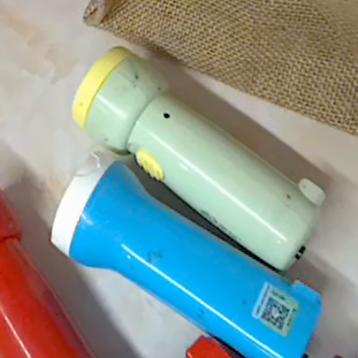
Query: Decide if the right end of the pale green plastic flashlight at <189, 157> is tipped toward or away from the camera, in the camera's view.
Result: toward the camera
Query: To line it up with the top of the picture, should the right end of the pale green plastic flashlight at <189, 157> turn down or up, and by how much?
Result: turn it up by 40°
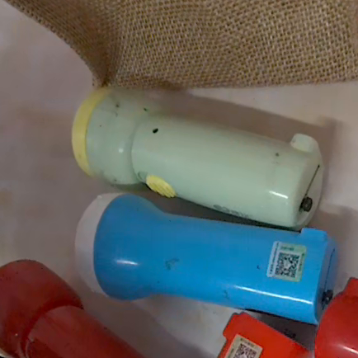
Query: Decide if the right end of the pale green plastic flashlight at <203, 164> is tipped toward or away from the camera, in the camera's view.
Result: toward the camera
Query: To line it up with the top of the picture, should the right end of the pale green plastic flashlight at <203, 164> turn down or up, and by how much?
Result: turn it up by 18°
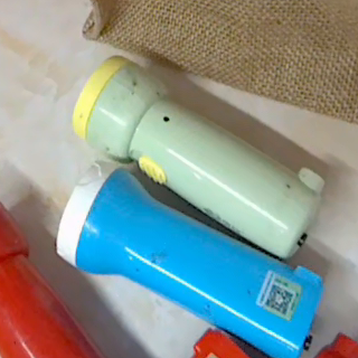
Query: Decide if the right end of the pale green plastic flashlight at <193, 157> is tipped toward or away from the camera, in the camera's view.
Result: toward the camera
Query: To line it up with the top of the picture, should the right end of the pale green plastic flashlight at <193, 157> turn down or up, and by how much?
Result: turn it up by 34°
